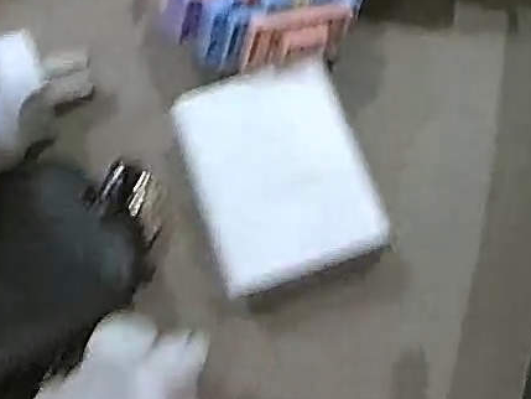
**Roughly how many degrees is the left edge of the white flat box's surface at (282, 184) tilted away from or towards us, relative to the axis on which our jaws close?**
7° away.

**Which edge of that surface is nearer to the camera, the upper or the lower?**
Lower.

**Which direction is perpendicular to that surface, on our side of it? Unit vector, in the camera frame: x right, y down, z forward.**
(-0.09, -0.21, -0.97)

